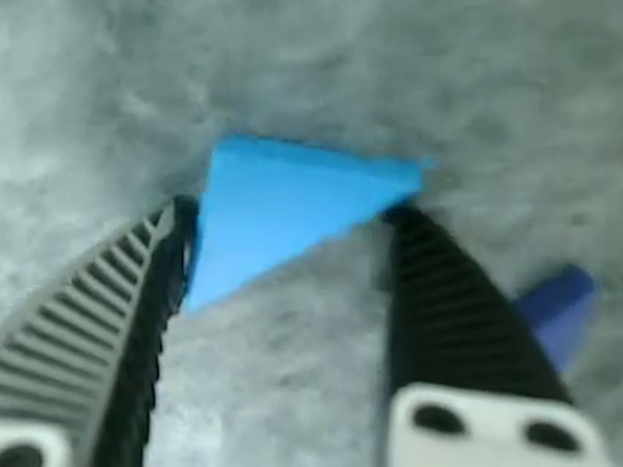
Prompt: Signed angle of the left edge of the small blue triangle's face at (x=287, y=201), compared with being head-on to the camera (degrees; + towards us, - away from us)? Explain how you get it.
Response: Normal (right, down, forward): x=0.09, y=0.60, z=-0.79
Result: 4

